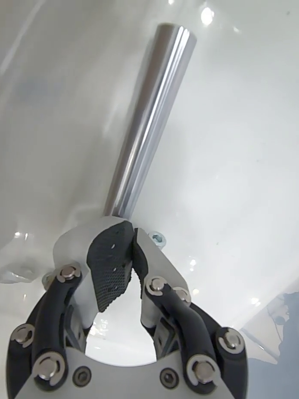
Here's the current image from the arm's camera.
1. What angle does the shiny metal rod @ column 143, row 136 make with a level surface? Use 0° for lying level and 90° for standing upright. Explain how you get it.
Ends: upper column 180, row 25; lower column 115, row 218
Axis, lower to upper (right, down, forward): [0.35, -0.88, -0.33]
Up: [0.15, 0.43, -0.89]
Result: 2°.
